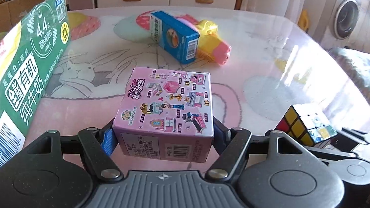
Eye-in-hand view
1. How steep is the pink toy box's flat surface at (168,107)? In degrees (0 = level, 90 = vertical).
3 degrees
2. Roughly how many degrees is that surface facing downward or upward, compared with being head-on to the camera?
Up by 38 degrees
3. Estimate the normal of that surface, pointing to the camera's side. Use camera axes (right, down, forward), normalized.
(0.08, -0.62, -0.78)
